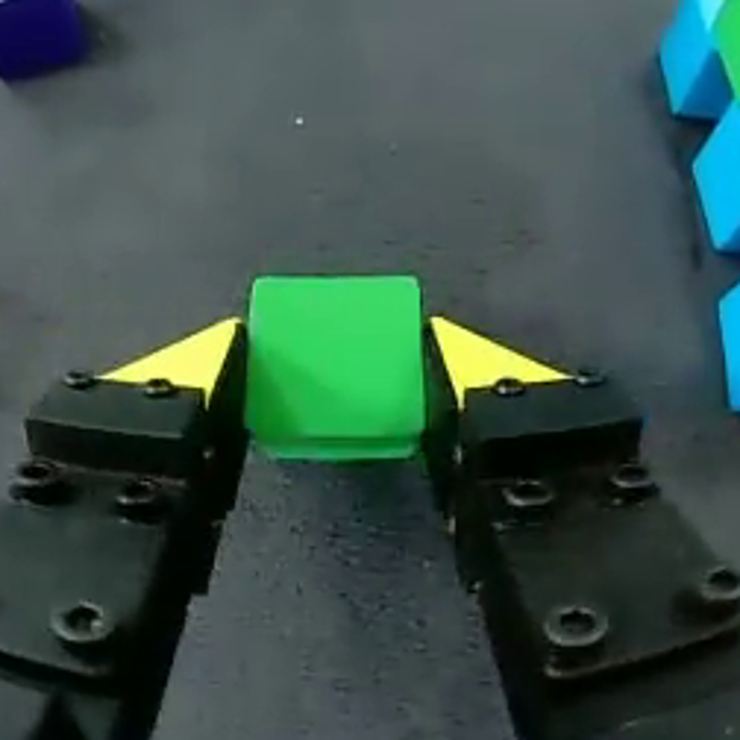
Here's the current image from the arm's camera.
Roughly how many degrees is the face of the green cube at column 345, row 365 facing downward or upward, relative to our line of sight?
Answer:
up by 17°
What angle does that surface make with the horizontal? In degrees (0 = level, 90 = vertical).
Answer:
1°
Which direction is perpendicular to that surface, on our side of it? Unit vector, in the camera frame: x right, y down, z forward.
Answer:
(0.02, -0.29, -0.96)
